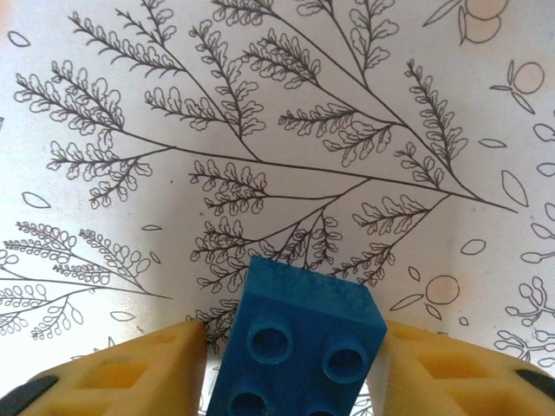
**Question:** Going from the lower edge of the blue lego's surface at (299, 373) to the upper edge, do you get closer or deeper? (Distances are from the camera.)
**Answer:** Closer.

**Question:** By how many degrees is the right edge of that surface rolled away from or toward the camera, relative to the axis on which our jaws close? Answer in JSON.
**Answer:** {"direction": "toward", "degrees": 3}

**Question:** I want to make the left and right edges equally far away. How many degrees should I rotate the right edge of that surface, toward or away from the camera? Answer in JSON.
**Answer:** {"turn": "none", "degrees": 0}

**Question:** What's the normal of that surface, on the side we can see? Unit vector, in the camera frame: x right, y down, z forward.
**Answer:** (-0.06, 0.25, -0.97)

